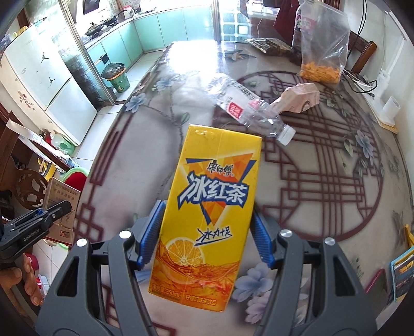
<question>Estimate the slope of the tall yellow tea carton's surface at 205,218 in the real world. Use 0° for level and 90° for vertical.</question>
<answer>9°</answer>
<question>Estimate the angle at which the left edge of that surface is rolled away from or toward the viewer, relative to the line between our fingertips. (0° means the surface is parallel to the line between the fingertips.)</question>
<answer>Away by 2°</answer>
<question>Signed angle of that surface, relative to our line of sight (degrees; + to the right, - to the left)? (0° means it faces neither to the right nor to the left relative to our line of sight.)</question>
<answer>-2</answer>
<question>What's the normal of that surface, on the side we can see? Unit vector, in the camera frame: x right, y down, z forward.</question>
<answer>x=-0.03, y=-0.29, z=-0.96</answer>
